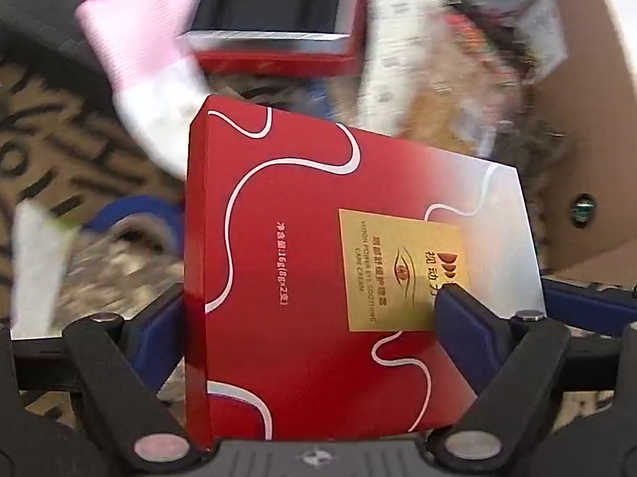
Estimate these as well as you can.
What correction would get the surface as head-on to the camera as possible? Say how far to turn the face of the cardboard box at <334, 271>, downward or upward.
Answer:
turn it down by 15°
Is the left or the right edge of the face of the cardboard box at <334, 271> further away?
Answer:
right
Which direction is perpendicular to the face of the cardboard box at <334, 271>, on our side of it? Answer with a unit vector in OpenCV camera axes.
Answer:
(0.45, -0.28, -0.85)
